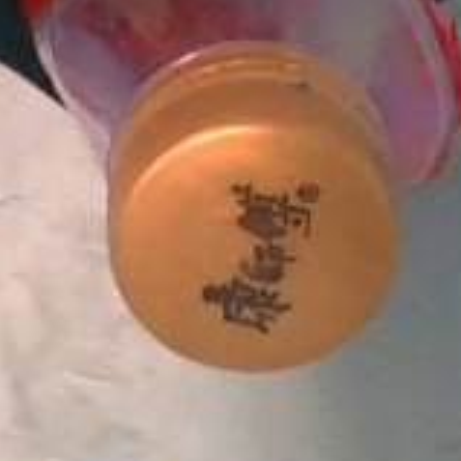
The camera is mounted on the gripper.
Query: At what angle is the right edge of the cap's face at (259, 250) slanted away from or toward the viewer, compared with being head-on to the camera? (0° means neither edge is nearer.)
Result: away by 1°
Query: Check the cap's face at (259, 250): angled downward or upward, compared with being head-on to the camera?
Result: down
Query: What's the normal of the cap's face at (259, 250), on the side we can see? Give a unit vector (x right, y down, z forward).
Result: (-0.01, 0.47, -0.88)
